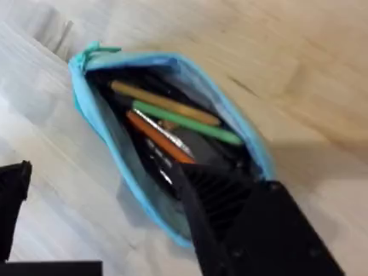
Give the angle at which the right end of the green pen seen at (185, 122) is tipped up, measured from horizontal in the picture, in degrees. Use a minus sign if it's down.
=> -19
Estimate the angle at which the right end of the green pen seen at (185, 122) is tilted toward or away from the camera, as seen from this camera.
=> Toward by 7 deg
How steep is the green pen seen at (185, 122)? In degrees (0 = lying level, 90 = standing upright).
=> 3 deg
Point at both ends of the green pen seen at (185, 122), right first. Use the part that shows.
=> (242, 142) and (132, 103)
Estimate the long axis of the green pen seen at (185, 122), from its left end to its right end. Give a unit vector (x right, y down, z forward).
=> x=0.93, y=0.36, z=-0.10
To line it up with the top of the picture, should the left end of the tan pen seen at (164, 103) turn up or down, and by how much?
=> Turn it down by 20 deg
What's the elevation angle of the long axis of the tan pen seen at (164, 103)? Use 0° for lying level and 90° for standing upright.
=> 8 deg
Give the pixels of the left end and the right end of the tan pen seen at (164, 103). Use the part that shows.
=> (111, 84) and (220, 123)
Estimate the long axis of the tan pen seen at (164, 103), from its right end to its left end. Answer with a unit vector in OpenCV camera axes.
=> x=-0.93, y=-0.37, z=0.01
